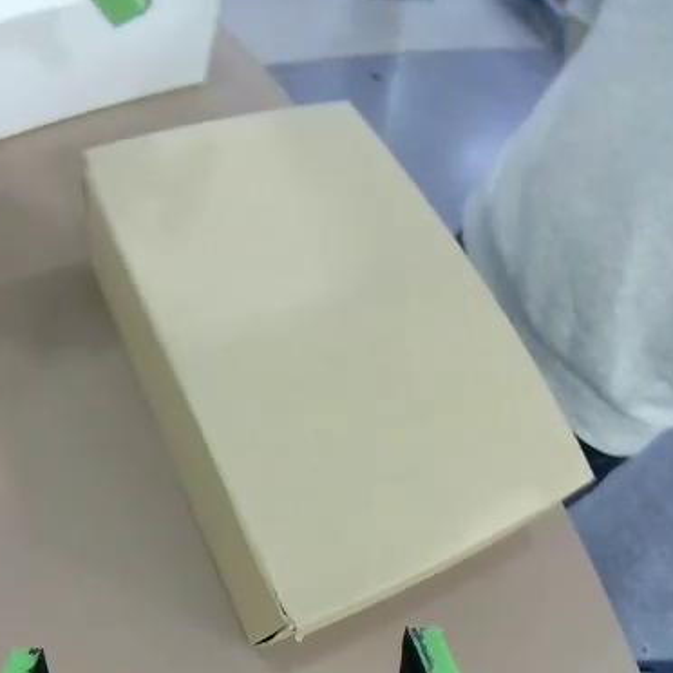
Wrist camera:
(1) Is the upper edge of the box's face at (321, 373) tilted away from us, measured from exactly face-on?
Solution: Yes.
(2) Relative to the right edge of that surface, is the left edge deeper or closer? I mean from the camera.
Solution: Closer.
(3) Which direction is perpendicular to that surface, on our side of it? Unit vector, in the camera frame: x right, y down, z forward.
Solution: [0.25, -0.51, -0.82]
